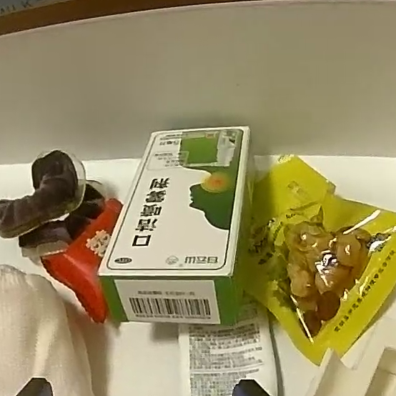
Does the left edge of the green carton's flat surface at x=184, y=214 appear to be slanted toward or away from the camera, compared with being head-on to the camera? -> away from the camera
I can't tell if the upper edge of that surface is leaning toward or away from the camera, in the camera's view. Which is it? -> away from the camera
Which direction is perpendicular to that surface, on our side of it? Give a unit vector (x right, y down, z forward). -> [-0.14, -0.79, -0.60]
